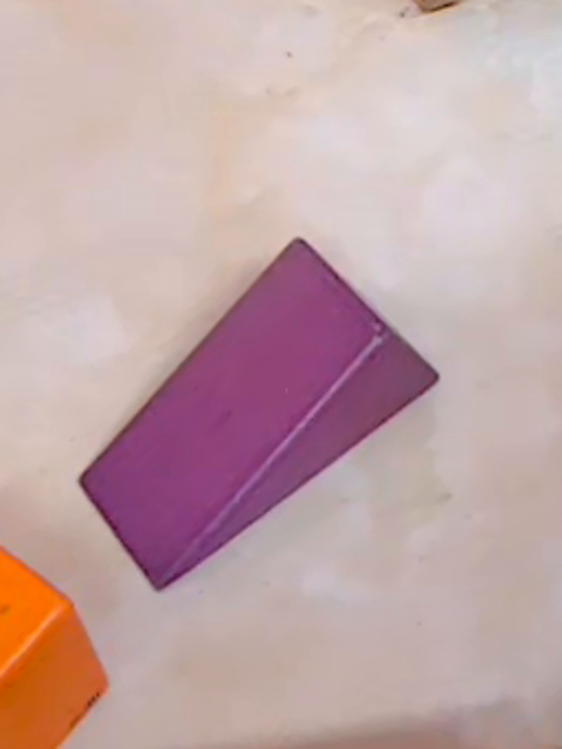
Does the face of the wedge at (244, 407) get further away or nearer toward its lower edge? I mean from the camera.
nearer

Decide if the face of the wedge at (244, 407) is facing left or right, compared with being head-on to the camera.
left

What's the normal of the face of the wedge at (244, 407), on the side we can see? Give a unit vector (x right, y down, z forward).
[-0.41, -0.31, -0.86]

